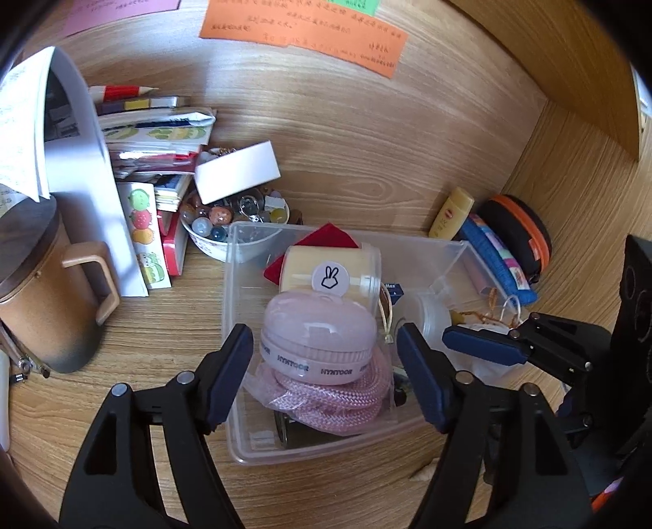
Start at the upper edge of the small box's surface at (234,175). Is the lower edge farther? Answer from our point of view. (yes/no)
yes
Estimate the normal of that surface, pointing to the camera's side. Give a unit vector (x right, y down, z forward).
(0.29, 0.54, -0.79)
